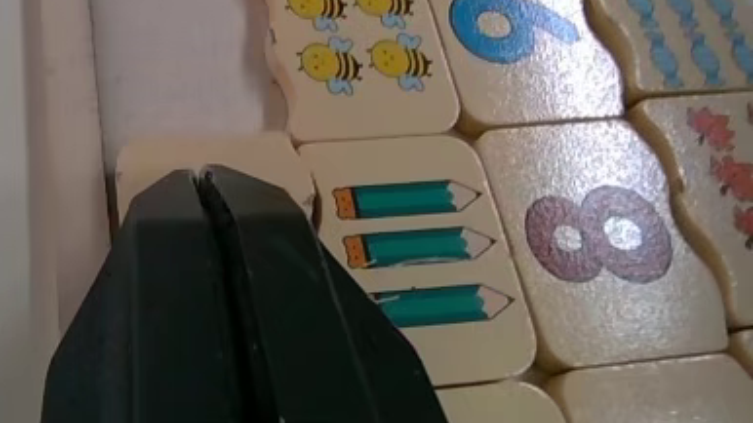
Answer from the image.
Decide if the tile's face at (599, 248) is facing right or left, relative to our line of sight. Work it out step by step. Normal (right, down, forward): x=0.34, y=-0.35, z=-0.87
Result: right
